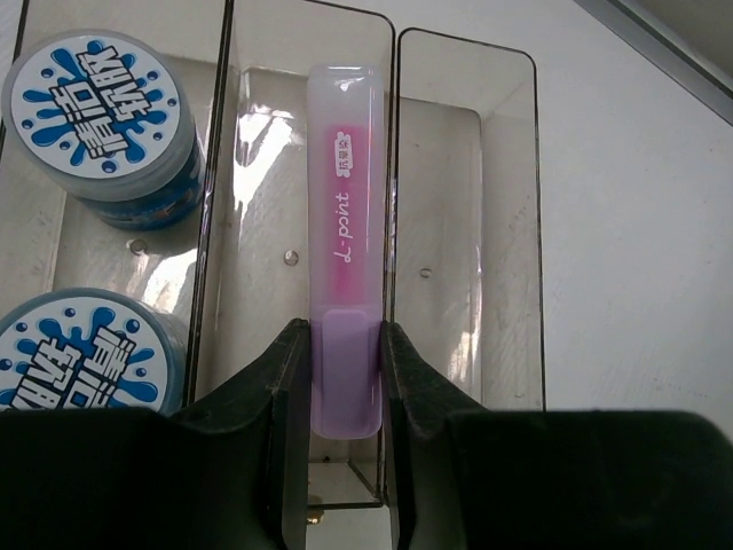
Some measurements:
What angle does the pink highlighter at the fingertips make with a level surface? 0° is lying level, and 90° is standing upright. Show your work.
Ends: upper column 344, row 66; lower column 344, row 438
Axis, lower to upper (right, down, forward): (0.00, -1.00, -0.02)
Up: (0.24, -0.17, -0.96)
Result: 10°.
